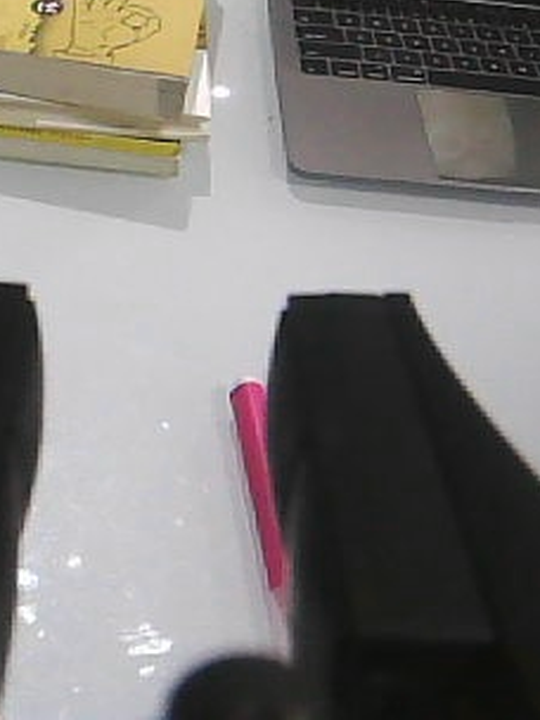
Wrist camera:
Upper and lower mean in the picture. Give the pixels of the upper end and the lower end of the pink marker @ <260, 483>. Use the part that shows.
<243, 380> and <279, 593>
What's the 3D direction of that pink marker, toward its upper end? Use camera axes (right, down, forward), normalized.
(-0.15, -0.79, 0.60)
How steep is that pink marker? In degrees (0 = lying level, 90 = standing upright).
0 degrees
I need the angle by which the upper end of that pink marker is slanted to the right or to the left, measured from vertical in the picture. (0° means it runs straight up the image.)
to the left by 9 degrees
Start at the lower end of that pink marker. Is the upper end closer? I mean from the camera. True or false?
false
